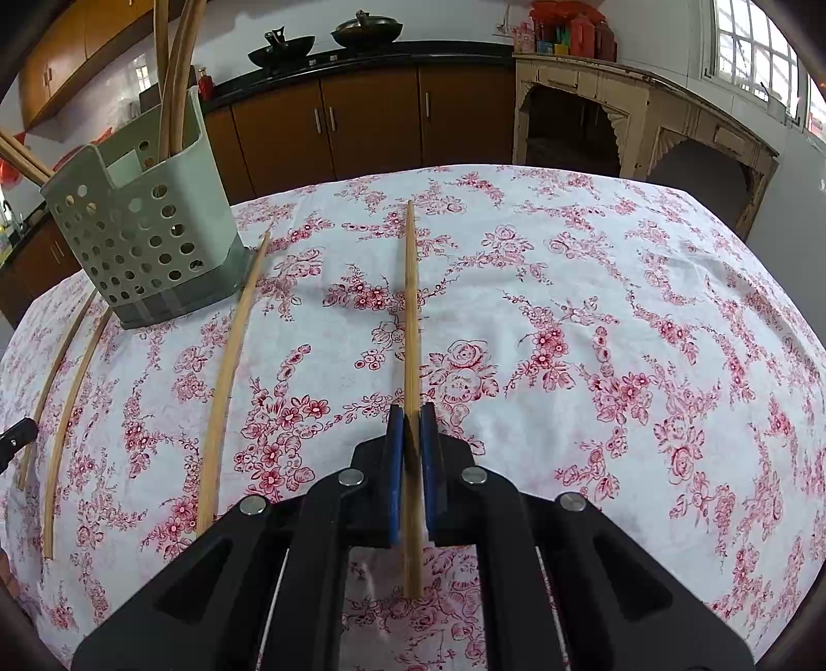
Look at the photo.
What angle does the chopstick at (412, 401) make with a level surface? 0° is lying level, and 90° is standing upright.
0 deg

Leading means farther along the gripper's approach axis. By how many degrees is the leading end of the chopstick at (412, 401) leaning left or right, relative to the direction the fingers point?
0 deg

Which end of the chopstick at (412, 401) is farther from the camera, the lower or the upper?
the upper end

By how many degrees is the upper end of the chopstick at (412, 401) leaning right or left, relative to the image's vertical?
0 deg

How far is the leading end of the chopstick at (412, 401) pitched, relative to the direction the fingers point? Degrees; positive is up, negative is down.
36

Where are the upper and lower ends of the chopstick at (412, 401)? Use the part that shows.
(411, 200) and (413, 598)

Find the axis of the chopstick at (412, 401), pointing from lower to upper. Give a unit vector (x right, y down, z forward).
x=-0.01, y=-0.77, z=0.64

